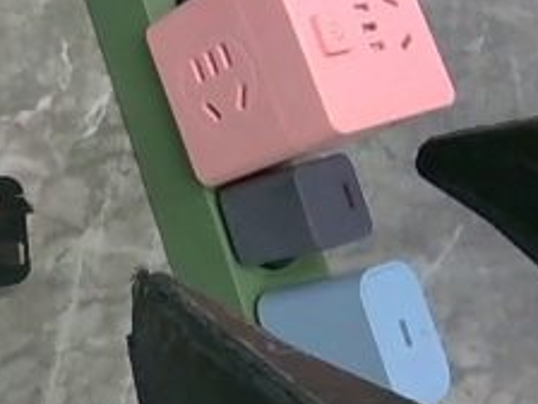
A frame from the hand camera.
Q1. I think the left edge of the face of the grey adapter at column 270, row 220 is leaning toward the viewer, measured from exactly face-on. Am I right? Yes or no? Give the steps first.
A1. Normal (right, down, forward): (-0.62, 0.25, -0.74)
Result: no

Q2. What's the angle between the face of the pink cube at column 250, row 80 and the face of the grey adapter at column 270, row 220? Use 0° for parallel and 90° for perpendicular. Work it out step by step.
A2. Normal (right, down, forward): (-0.64, 0.21, -0.74)
Other normal: (-0.62, 0.25, -0.74)
Result: 3 degrees

